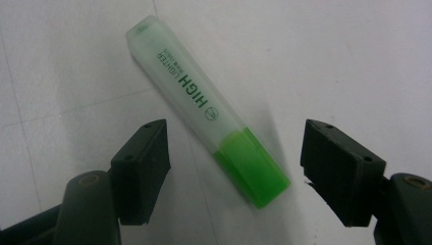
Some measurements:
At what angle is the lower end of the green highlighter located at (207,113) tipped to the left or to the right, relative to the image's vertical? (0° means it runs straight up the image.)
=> 38 degrees to the right
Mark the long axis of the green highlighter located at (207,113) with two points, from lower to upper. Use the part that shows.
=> (274,198) and (138,23)
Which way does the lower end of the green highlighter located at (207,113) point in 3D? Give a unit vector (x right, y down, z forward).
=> x=0.61, y=0.79, z=-0.01
